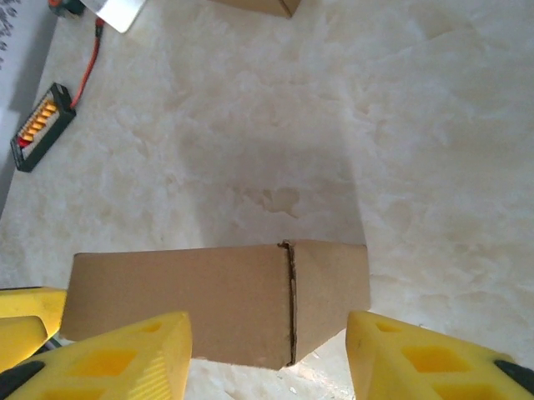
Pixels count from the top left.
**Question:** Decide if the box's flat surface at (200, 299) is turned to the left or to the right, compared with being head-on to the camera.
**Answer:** left

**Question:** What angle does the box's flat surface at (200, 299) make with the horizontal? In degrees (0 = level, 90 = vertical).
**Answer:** 7°

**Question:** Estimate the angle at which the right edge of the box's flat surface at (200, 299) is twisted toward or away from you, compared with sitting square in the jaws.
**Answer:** toward by 28°

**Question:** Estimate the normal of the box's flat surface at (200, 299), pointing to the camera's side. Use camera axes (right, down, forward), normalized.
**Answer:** (-0.47, -0.25, -0.85)

